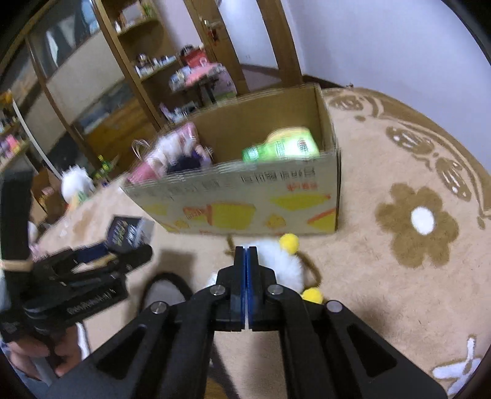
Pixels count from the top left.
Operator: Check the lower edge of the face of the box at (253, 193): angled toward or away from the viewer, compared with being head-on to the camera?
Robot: away from the viewer
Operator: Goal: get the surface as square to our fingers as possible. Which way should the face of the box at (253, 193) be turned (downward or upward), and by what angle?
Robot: turn it 40 degrees upward
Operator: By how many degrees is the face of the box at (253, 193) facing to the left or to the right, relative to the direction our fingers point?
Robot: 13 degrees to the left
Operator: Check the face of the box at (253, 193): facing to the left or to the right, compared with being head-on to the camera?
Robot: to the left
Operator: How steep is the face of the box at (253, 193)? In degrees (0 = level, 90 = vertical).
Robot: 90 degrees
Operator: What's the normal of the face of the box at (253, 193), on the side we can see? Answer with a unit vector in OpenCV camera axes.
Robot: x=-0.18, y=0.80, z=-0.58
